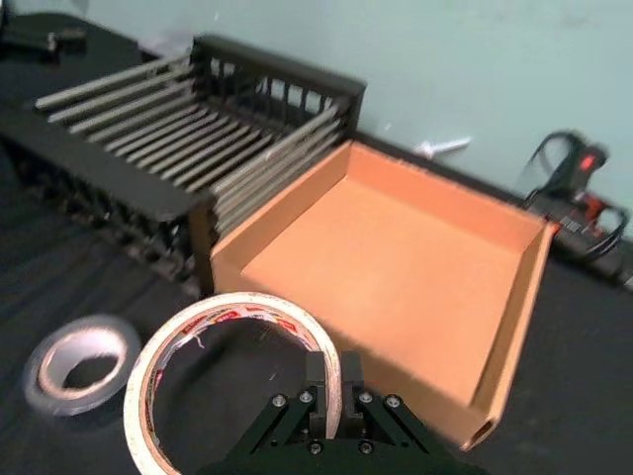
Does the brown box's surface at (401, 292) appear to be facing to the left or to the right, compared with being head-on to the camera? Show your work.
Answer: Normal (right, down, forward): (0.09, -0.73, -0.67)
Result: to the right
